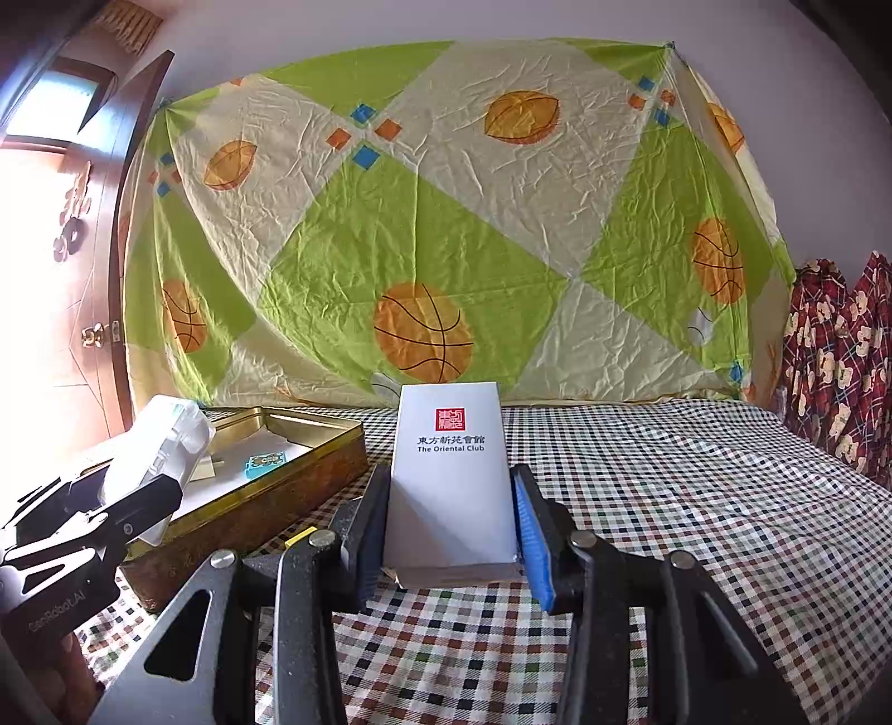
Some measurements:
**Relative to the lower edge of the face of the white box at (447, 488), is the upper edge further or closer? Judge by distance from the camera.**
Further.

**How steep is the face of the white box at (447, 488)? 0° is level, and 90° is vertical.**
32°.

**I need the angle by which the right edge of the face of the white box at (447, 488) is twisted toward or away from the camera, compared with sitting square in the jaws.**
Toward the camera by 4°.

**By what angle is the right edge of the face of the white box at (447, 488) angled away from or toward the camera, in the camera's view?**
Toward the camera by 5°.

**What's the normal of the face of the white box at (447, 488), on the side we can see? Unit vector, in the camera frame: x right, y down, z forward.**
(-0.08, -0.76, -0.65)

